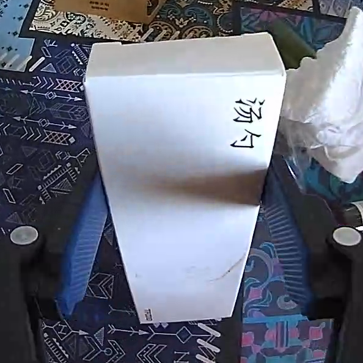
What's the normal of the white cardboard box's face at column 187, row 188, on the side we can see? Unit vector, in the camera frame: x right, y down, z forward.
(0.06, 0.74, -0.67)
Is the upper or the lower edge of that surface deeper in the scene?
lower
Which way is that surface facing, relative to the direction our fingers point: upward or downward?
down
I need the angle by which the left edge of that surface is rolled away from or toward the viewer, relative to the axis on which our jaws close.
toward by 3 degrees
